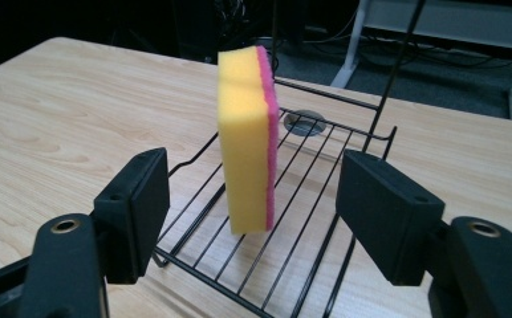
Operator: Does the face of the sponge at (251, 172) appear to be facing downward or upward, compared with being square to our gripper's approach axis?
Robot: Down.
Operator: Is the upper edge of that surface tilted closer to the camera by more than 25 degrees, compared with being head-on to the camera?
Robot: Yes.
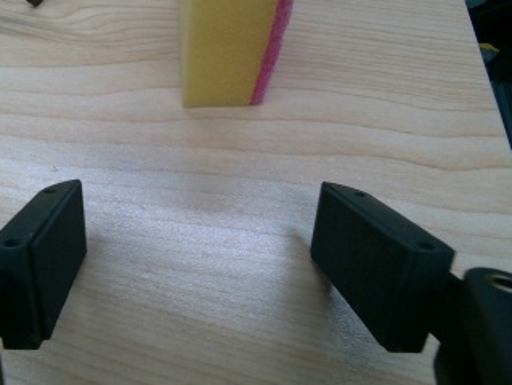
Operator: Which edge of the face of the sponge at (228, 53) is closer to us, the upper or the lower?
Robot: Upper.
